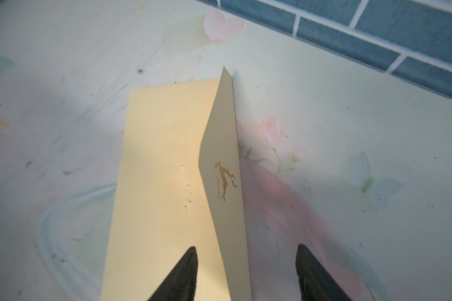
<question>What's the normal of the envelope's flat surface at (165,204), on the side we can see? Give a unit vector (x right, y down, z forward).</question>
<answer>[-0.15, -0.38, -0.91]</answer>
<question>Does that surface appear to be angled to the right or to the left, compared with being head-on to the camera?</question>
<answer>left</answer>
